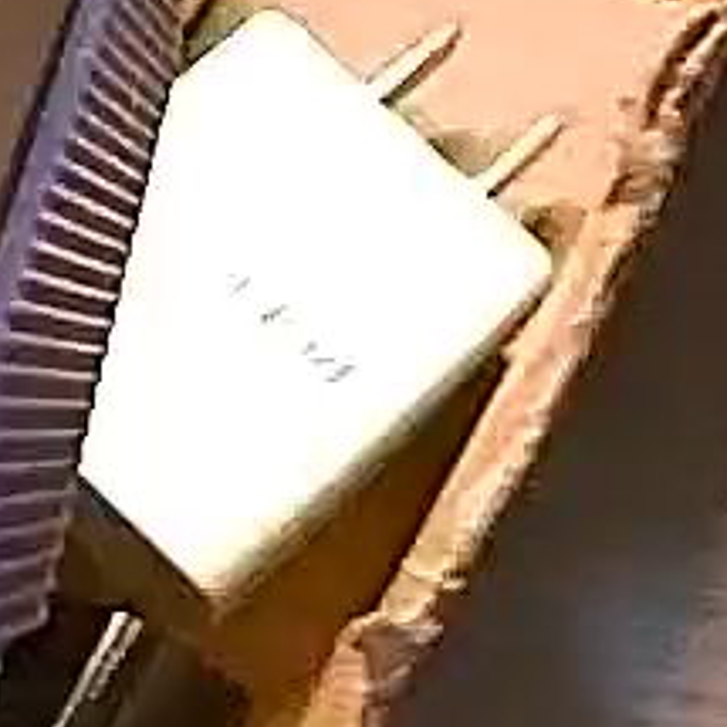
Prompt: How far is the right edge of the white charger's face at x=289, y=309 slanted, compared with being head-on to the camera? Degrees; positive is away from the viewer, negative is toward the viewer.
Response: 3

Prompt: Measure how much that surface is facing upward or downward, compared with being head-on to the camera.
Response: 21 degrees up.

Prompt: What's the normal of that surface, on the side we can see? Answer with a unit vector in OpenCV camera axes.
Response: [0.08, -0.34, -0.94]

